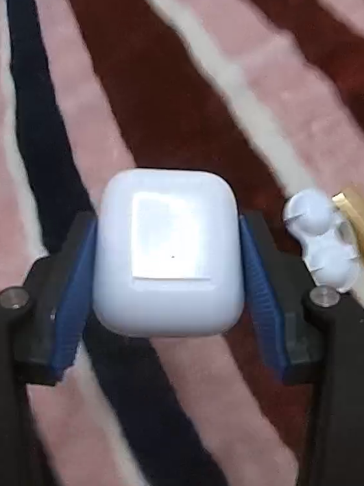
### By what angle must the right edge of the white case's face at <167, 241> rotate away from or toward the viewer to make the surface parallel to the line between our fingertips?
0 degrees

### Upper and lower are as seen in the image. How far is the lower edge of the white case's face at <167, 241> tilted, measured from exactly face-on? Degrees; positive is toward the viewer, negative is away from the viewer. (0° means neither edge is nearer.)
30

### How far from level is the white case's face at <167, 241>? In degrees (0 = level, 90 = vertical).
9 degrees

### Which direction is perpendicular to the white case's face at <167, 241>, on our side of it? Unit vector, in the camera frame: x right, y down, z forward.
[0.05, -0.50, -0.86]

